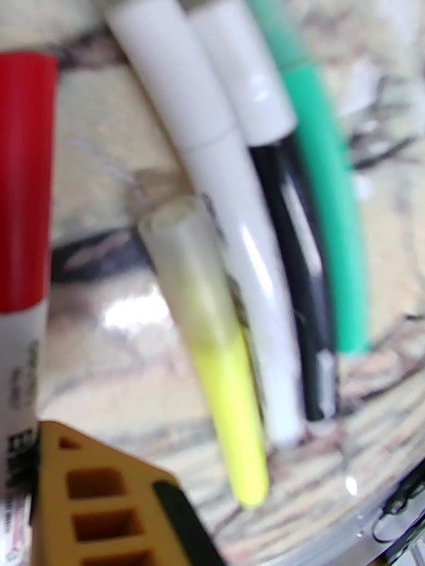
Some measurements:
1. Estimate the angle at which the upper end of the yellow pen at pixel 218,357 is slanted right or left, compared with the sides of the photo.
left by 17 degrees
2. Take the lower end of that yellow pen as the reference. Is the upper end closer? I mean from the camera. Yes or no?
yes
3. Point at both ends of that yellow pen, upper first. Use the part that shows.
163,206 and 253,507
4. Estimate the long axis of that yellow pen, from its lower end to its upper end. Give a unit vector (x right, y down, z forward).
x=-0.30, y=-0.80, z=-0.51
